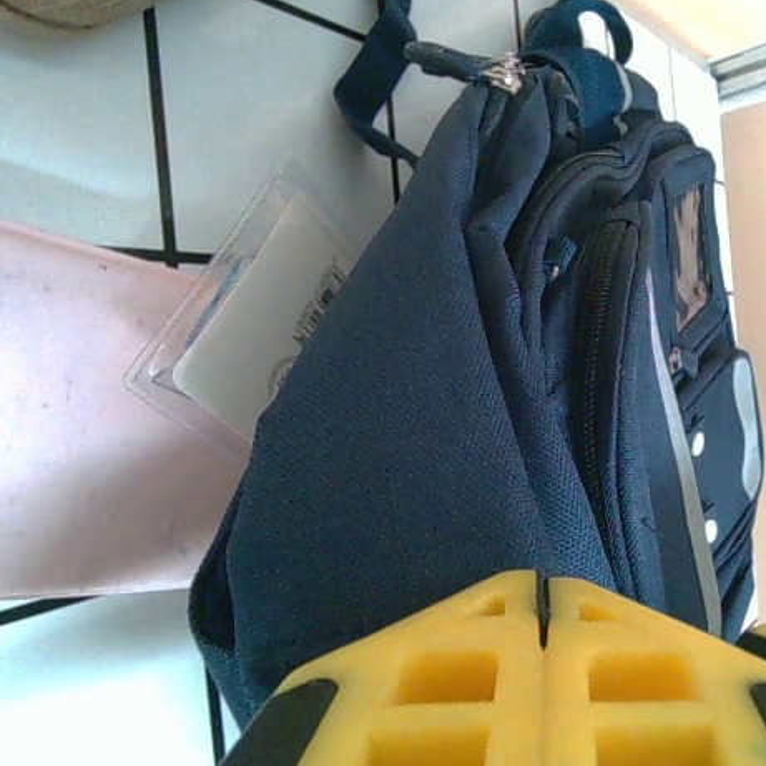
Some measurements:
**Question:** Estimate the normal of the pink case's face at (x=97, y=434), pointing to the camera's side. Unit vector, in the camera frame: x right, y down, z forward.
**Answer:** (0.62, -0.04, -0.79)

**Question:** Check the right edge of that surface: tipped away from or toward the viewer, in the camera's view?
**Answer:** away

